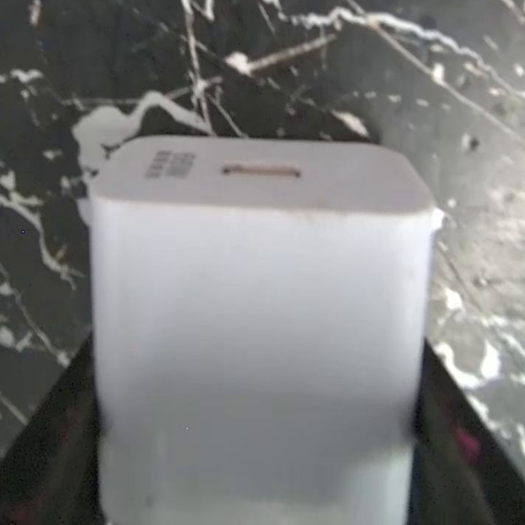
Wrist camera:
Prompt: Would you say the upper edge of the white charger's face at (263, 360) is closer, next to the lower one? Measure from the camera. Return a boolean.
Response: True

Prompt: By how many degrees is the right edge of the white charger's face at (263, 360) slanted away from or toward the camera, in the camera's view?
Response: 0°

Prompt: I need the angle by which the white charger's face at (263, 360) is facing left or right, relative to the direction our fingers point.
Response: Left by 1°

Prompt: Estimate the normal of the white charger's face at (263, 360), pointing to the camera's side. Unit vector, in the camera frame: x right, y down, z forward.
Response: (0.00, 0.46, -0.89)

